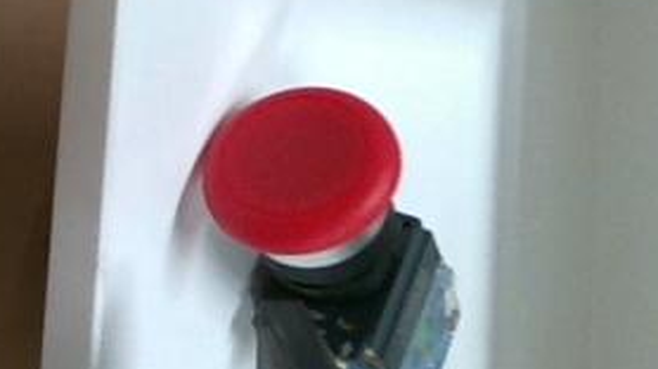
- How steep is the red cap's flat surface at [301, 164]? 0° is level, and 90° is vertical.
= 79°
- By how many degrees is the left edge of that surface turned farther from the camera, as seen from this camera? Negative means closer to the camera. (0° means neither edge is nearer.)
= 11
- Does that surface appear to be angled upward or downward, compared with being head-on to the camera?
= up
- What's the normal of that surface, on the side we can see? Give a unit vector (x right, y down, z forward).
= x=-0.15, y=-0.41, z=-0.90
